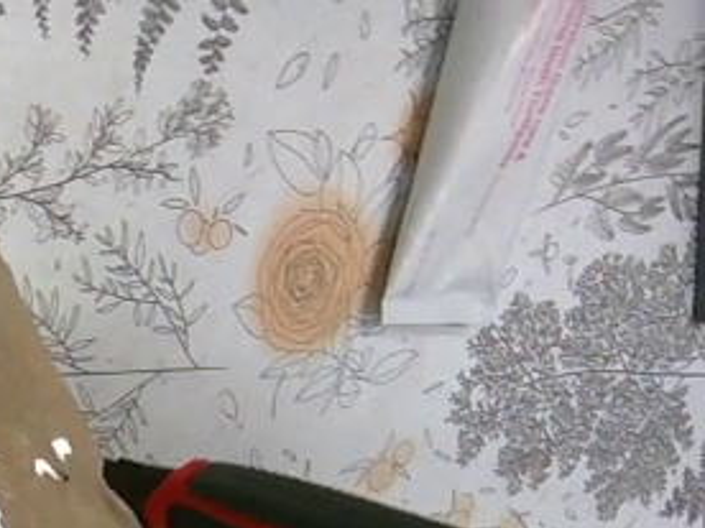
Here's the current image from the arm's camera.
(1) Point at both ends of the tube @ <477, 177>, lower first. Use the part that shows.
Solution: <430, 331> and <532, 0>
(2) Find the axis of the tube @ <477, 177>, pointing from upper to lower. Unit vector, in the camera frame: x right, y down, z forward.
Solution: [-0.17, 0.96, 0.21]
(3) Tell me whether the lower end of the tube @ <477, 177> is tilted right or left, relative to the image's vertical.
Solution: Left.
